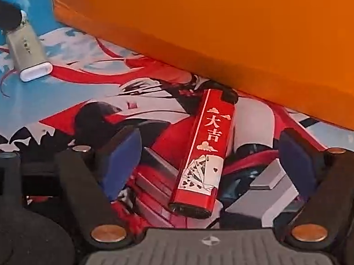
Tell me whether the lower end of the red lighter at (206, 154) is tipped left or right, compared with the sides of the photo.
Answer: Left.
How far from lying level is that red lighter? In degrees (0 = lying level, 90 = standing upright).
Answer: 1 degree.
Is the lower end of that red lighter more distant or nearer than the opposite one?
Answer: Nearer.
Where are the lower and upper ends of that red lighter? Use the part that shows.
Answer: (190, 218) and (222, 89)
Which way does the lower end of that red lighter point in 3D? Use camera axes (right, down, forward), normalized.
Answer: (-0.25, 0.74, -0.63)
